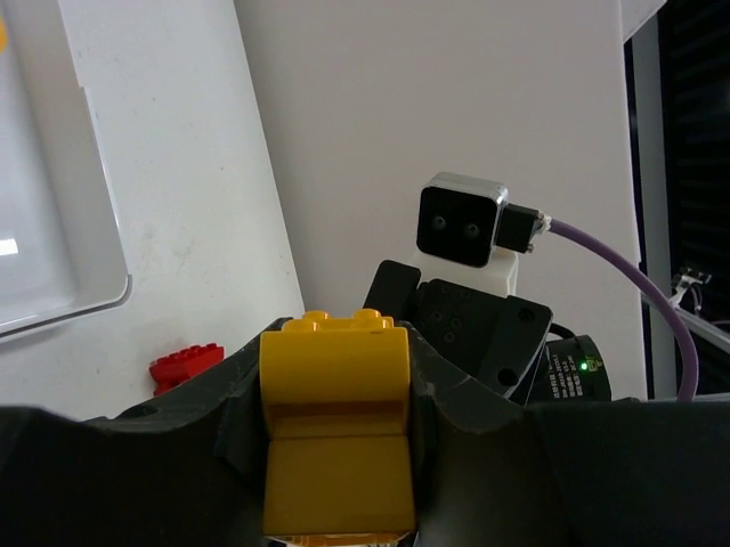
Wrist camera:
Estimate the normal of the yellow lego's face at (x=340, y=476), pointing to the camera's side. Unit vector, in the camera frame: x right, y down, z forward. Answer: [-0.07, -0.52, -0.85]
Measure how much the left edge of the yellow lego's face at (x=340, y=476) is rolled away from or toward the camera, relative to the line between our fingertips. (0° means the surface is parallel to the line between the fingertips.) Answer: 3 degrees away from the camera
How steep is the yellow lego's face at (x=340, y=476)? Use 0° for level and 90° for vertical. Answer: 81 degrees
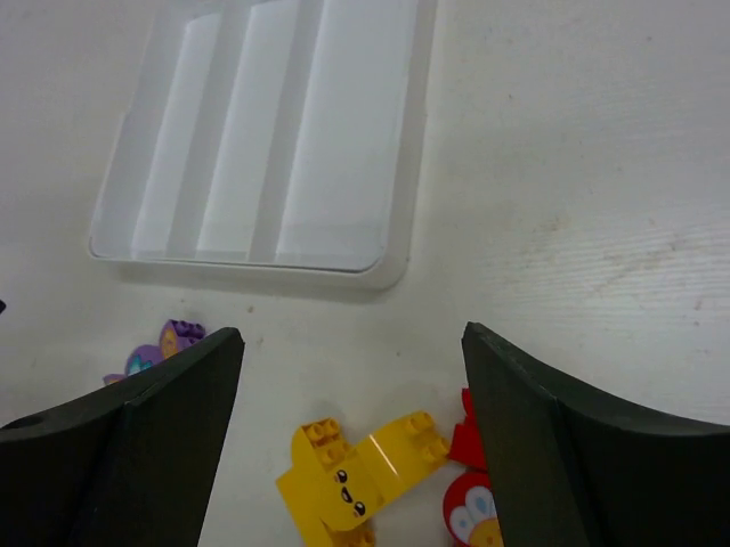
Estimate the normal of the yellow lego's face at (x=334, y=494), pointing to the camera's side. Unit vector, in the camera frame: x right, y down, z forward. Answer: [-0.56, -0.10, -0.82]
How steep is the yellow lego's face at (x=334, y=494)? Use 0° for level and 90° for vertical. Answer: 13 degrees
